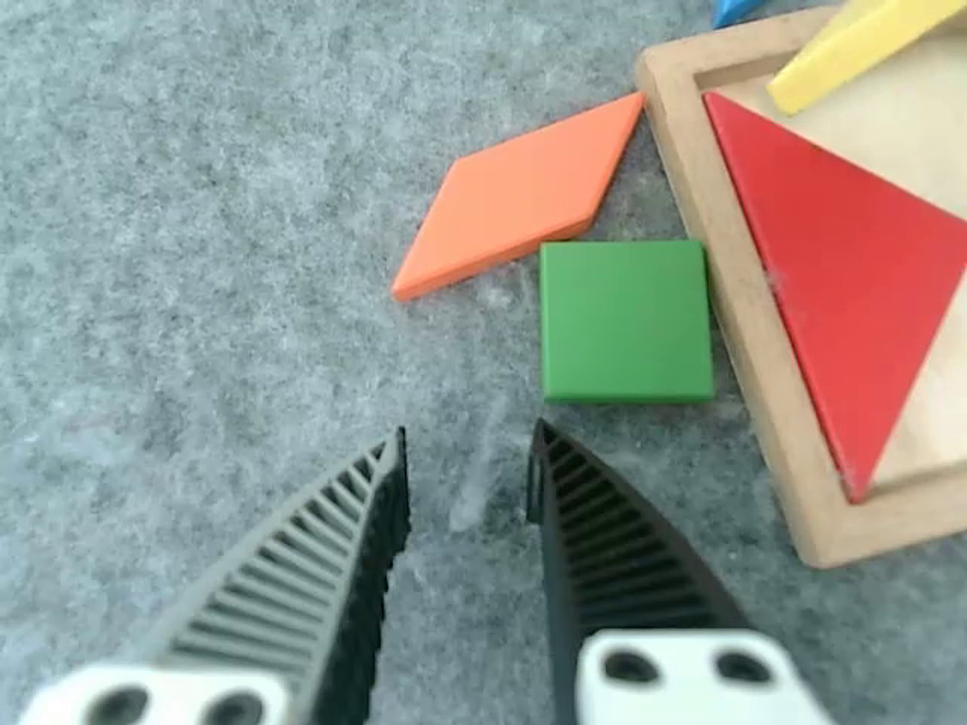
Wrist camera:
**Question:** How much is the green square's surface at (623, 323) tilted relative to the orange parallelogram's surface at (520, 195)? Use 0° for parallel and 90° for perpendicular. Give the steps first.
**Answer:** Normal (right, down, forward): (0.01, -0.24, -0.97)
Other normal: (-0.05, -0.29, -0.96)
Result: 4°

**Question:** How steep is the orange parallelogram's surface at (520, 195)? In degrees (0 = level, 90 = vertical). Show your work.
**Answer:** Normal (right, down, forward): (-0.05, -0.29, -0.96)
Up: (0.00, -0.20, -0.98)
Result: 6°

